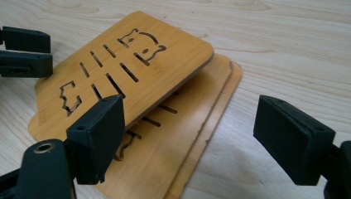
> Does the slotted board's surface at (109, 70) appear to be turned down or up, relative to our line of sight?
up
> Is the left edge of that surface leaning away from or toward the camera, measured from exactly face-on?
away
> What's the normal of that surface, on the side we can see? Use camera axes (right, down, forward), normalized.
x=-0.27, y=-0.51, z=-0.82
